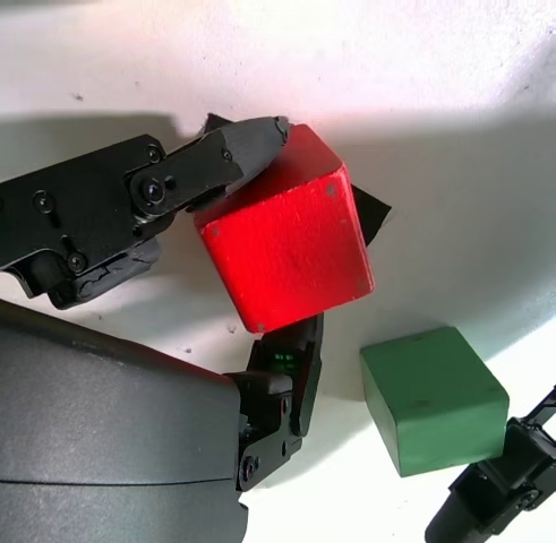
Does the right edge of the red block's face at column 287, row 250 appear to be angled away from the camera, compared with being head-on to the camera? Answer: Yes
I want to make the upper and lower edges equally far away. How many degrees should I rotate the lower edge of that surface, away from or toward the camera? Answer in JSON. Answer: {"turn": "toward", "degrees": 30}
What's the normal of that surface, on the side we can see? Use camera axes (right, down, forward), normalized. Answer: (0.20, 0.53, -0.83)
